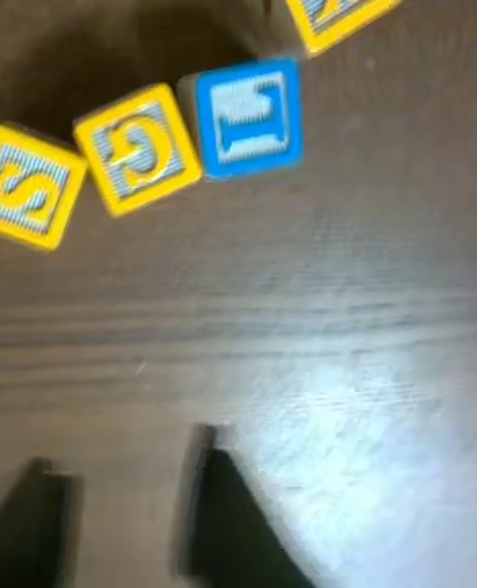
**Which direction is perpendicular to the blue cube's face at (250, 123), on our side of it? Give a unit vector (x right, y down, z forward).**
(0.31, 0.36, -0.88)

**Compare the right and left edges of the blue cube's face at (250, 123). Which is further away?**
right

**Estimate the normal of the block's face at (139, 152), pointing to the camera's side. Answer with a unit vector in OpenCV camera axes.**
(0.29, 0.37, -0.88)

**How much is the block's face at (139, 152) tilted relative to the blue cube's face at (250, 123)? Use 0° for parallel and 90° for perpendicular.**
1°

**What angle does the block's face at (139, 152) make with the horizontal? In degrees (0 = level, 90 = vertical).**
0°

